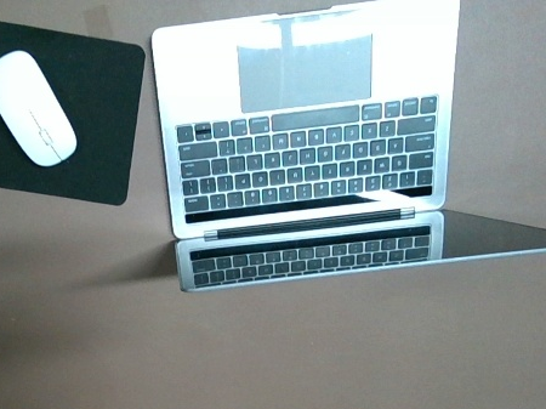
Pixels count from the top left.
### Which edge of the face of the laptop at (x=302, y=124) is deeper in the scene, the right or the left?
Right.

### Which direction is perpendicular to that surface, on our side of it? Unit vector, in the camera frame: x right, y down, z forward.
x=0.24, y=0.13, z=-0.96

